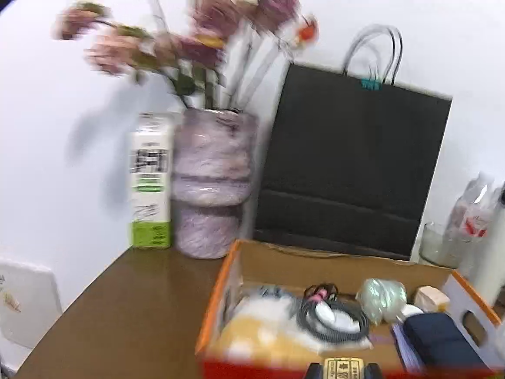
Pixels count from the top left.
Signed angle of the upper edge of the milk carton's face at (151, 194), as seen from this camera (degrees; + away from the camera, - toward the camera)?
-14
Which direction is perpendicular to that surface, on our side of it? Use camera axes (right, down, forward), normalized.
[0.01, 0.22, -0.97]
